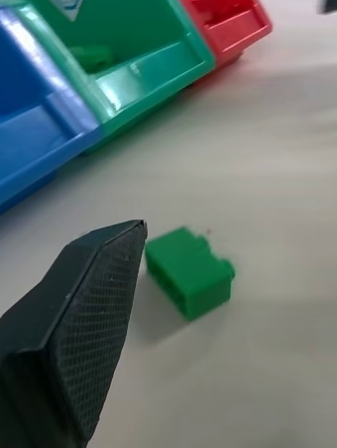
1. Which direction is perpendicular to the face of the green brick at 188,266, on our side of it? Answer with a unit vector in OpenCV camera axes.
x=-0.08, y=-0.74, z=-0.66
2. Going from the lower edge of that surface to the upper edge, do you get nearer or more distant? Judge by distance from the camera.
more distant
